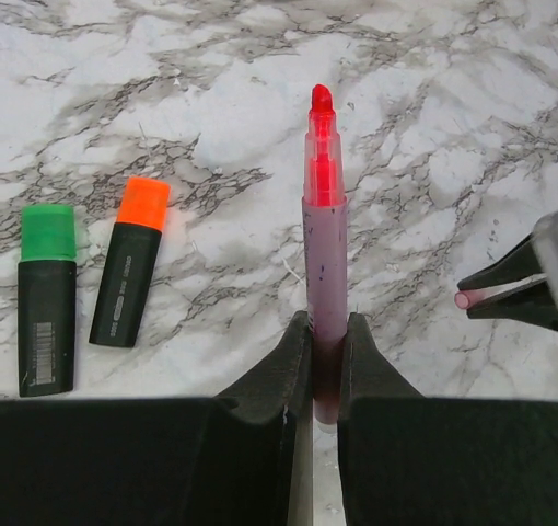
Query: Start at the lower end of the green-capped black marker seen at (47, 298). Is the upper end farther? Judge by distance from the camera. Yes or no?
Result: yes
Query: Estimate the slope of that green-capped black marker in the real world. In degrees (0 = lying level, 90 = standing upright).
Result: 3 degrees
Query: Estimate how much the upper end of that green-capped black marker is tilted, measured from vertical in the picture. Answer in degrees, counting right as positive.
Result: 1
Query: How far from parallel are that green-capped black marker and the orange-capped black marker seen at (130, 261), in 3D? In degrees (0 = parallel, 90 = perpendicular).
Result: 14 degrees
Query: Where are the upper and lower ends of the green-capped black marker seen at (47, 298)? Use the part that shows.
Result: (48, 204) and (46, 394)
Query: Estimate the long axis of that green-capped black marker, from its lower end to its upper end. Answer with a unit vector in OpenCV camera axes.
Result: (-0.09, -0.97, 0.23)
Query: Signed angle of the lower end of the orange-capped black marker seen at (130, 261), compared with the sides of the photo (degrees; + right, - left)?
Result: -14
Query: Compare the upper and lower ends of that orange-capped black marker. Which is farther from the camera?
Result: upper
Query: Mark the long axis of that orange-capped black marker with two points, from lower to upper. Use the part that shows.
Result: (109, 346) and (152, 179)
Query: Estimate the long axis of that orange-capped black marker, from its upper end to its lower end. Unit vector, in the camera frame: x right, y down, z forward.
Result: (-0.15, 0.95, -0.27)
